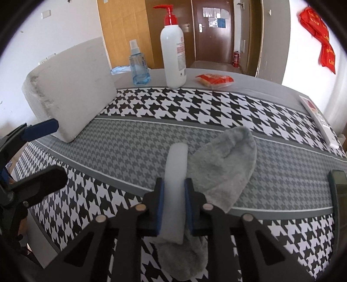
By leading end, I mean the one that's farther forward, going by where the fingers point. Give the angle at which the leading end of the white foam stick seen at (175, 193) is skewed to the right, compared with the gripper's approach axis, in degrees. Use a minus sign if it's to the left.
3
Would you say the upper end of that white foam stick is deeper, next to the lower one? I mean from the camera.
Yes
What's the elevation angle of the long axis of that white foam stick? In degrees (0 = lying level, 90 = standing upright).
4°
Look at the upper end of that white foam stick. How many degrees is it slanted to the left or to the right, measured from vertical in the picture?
3° right
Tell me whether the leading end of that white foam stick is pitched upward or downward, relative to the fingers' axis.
Up
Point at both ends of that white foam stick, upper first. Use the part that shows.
(177, 142) and (172, 243)
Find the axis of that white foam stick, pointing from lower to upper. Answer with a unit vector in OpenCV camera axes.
[0.05, -0.68, 0.73]
